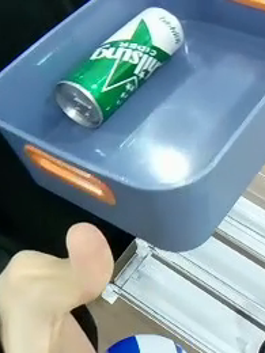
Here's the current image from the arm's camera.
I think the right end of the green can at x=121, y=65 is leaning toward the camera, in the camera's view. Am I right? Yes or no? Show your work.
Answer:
Ends: right x=175, y=15; left x=70, y=117
Axis, left to right (right, down, forward): x=0.60, y=-0.72, z=0.34
Result: no
